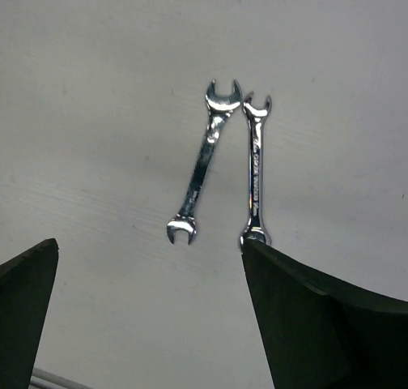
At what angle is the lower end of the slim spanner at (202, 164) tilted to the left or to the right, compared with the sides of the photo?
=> 18 degrees to the left
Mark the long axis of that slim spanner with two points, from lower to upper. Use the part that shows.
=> (176, 244) and (229, 78)
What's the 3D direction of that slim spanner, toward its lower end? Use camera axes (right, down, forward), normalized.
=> [-0.31, 0.94, 0.14]
